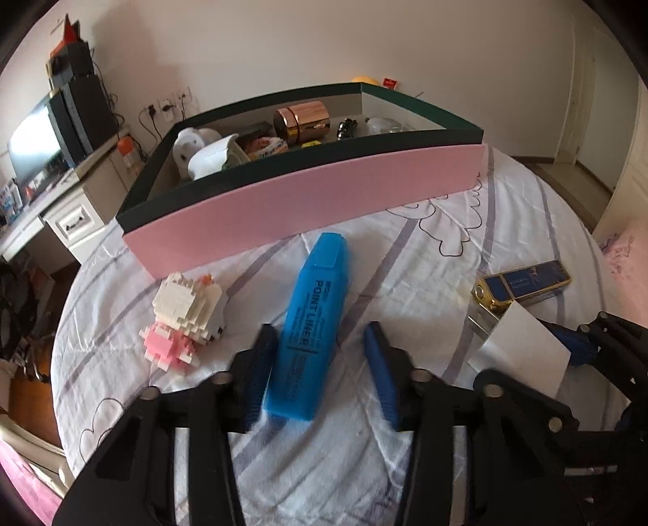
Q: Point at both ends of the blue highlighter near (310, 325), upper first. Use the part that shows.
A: (333, 232) and (287, 417)
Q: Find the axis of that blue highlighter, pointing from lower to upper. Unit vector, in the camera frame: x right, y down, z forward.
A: x=0.19, y=-0.77, z=0.61
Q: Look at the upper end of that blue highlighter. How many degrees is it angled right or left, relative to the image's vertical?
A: 14° right.
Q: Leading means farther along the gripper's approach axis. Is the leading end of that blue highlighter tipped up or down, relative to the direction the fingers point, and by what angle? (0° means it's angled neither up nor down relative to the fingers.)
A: 38° up.
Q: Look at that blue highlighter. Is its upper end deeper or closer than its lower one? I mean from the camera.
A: Deeper.
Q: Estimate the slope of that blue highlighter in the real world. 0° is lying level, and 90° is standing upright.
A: 2°.
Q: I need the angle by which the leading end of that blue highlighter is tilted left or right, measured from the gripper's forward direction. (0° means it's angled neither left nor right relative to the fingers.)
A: 15° right.
